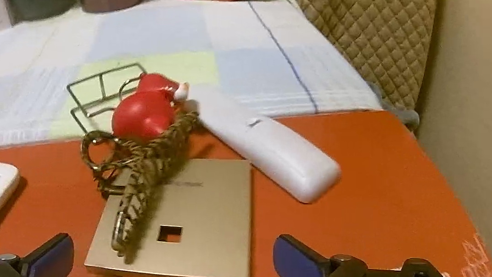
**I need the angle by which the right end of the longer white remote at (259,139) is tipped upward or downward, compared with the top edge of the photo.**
36 deg down

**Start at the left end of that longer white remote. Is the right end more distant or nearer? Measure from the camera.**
nearer

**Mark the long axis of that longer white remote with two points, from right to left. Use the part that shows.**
(329,193) and (187,88)

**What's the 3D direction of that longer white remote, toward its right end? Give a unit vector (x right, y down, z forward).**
x=0.66, y=0.49, z=-0.57

